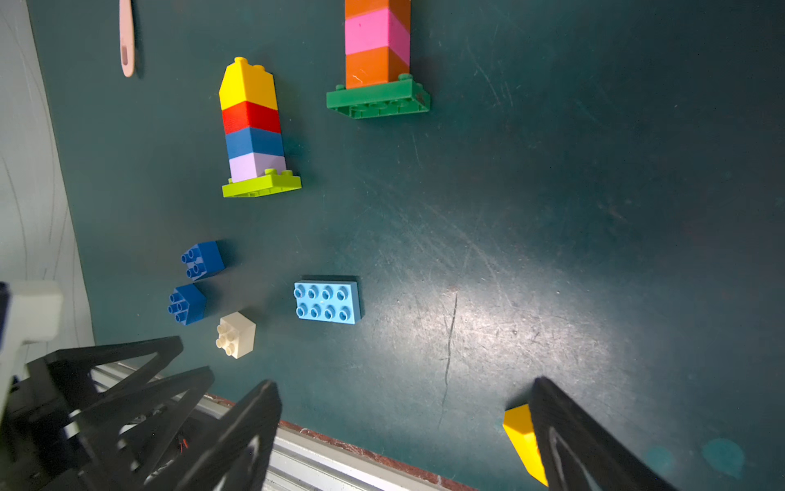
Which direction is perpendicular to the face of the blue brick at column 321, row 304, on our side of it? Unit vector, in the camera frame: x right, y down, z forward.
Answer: [-0.44, 0.17, -0.88]
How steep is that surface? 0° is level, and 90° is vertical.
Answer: 2 degrees.
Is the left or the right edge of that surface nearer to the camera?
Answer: Right.
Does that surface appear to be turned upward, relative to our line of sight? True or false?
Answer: False.
